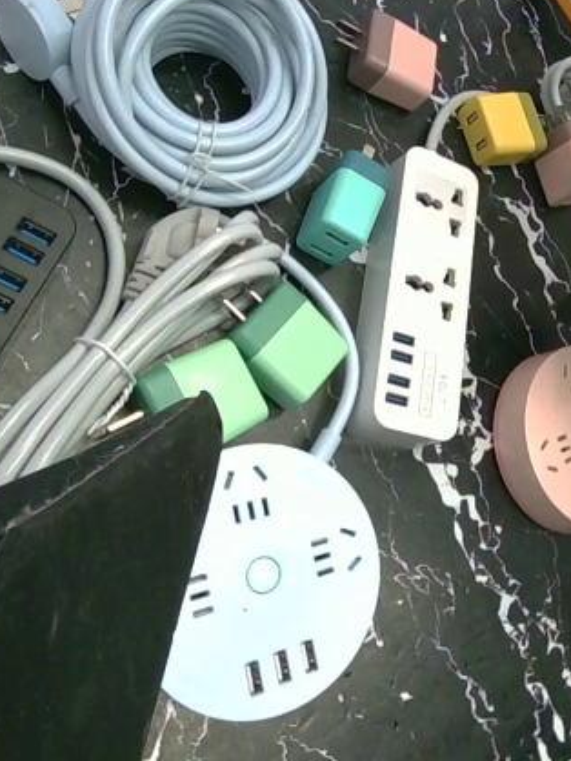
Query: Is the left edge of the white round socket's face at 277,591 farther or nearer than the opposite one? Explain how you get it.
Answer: Normal (right, down, forward): x=0.37, y=-0.19, z=-0.91
Result: nearer
